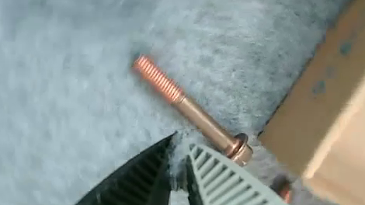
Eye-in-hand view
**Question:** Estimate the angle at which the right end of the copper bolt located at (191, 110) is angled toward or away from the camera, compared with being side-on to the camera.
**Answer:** 13° away.

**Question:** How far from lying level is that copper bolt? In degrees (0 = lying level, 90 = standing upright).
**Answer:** 1°.

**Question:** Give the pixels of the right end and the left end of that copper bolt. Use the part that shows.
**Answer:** (247, 162) and (135, 59)

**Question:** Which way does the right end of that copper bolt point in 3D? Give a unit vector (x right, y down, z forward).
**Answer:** [0.72, 0.67, 0.18]

